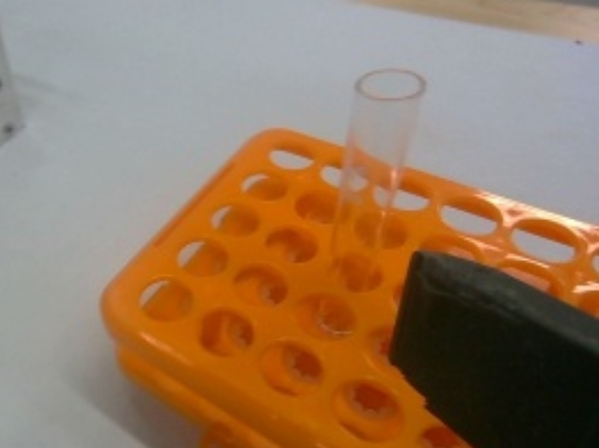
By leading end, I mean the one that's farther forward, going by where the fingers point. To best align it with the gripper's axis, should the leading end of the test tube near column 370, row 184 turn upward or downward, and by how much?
Turn it 54 deg upward.

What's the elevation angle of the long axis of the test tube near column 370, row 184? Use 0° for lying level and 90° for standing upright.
80 deg.

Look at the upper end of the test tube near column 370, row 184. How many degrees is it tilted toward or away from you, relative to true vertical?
7 deg toward me.

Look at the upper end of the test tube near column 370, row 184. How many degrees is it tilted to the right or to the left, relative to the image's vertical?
10 deg to the right.

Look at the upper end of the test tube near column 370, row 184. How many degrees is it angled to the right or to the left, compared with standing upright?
7 deg to the left.

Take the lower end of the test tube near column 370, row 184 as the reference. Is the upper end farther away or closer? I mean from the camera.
Closer.

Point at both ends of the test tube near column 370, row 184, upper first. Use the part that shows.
column 392, row 69 and column 351, row 290

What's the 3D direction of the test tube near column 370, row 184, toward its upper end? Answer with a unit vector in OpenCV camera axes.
(0.01, -0.64, -0.77)

